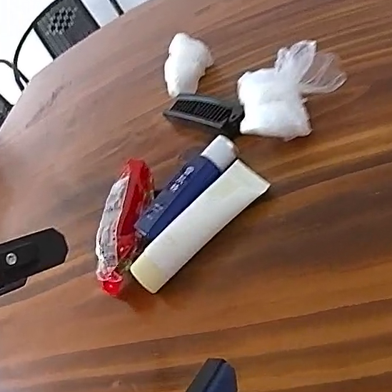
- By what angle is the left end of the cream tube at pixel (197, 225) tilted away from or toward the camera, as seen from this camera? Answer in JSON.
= {"direction": "toward", "degrees": 2}
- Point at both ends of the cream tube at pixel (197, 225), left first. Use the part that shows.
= (139, 283) and (257, 170)
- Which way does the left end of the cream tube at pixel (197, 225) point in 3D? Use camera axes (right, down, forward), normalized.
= x=-0.74, y=0.67, z=-0.08
